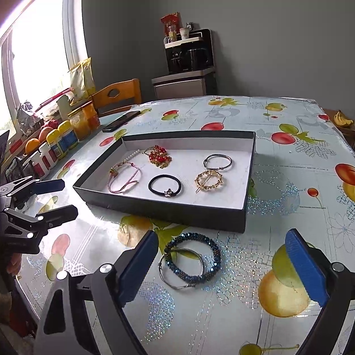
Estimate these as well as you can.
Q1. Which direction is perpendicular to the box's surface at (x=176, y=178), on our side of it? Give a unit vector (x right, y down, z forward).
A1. (-0.25, -0.75, -0.61)

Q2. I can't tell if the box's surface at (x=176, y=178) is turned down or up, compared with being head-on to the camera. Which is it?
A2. up

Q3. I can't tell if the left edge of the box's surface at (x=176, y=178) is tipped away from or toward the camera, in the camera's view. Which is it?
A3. away

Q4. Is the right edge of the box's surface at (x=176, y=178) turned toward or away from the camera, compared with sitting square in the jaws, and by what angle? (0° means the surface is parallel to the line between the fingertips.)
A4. toward by 6°

